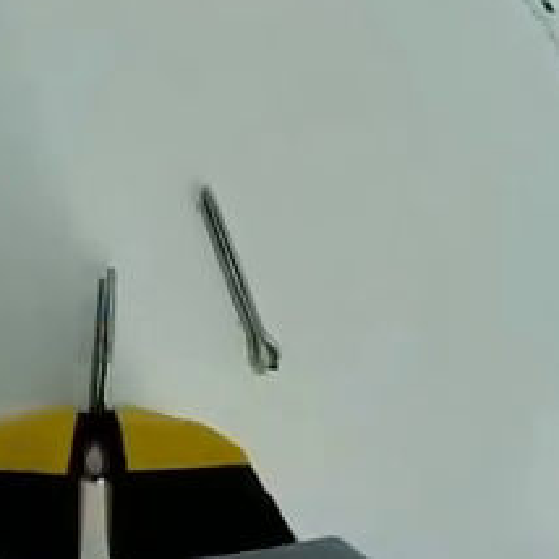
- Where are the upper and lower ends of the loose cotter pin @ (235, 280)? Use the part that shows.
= (200, 187) and (269, 373)
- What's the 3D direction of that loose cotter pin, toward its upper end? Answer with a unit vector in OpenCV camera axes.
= [-0.37, -0.93, 0.05]
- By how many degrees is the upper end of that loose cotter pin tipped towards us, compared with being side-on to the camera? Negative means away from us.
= -5
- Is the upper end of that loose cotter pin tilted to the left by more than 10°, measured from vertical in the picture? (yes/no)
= Yes.
